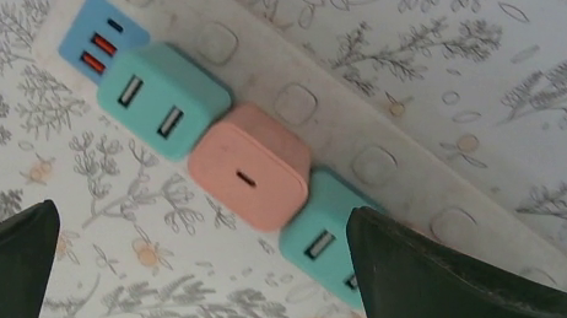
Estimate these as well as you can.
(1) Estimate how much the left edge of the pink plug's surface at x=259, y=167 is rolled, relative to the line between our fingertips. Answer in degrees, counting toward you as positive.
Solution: -13
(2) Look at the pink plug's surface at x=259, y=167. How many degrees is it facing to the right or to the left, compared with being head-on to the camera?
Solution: To the left by 8°
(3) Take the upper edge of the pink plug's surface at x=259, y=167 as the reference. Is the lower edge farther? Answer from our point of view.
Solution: Yes
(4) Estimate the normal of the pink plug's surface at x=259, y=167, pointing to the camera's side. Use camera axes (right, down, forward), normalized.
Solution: [-0.08, 0.25, -0.96]
